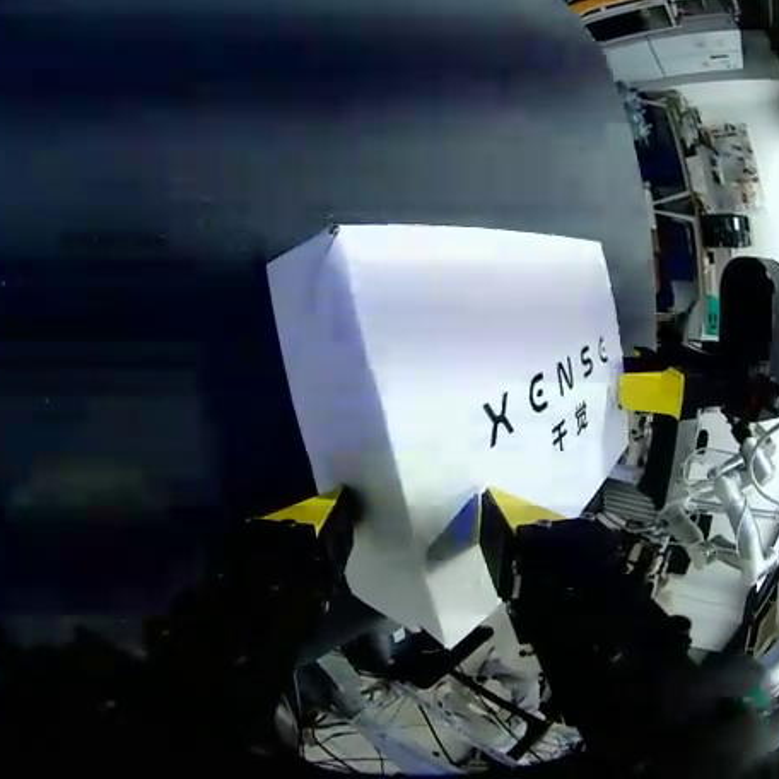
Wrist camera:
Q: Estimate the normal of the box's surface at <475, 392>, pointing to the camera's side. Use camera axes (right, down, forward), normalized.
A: x=0.55, y=0.03, z=-0.83
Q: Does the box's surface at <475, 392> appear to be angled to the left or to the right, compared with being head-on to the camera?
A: To the right
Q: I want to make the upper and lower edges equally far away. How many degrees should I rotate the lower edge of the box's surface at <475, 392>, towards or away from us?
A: Turn it towards us by 2 degrees
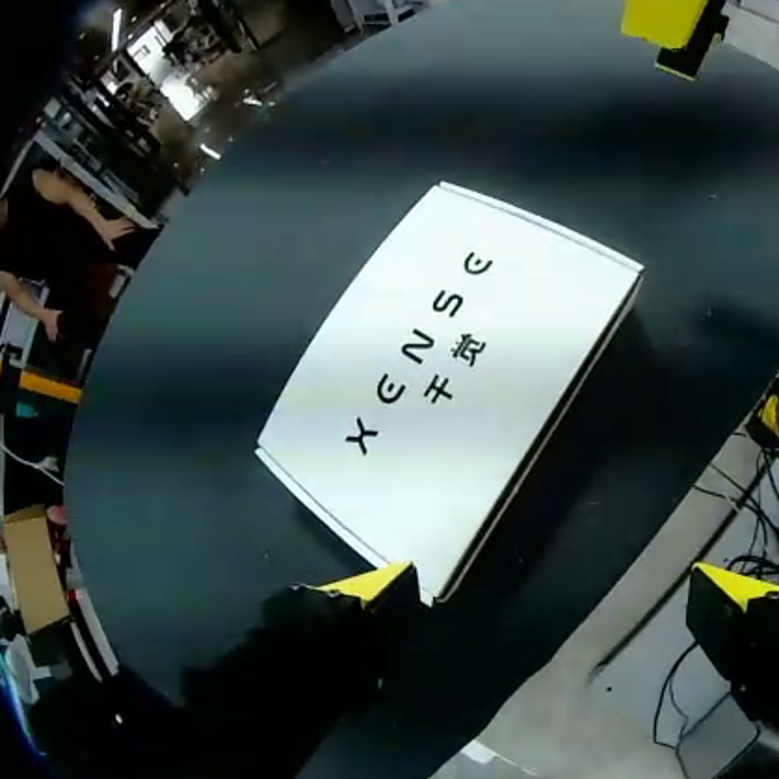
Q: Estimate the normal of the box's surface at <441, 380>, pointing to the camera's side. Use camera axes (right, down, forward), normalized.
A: x=-0.43, y=-0.24, z=-0.87
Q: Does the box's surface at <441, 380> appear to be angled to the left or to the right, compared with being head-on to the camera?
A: To the left
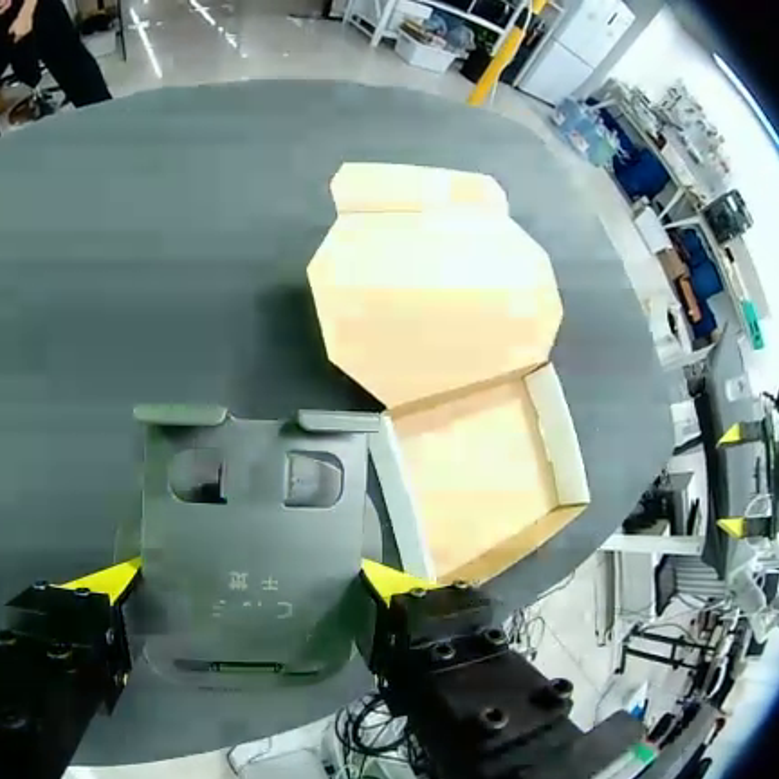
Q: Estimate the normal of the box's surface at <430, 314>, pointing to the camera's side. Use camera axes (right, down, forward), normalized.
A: x=0.51, y=0.02, z=-0.86
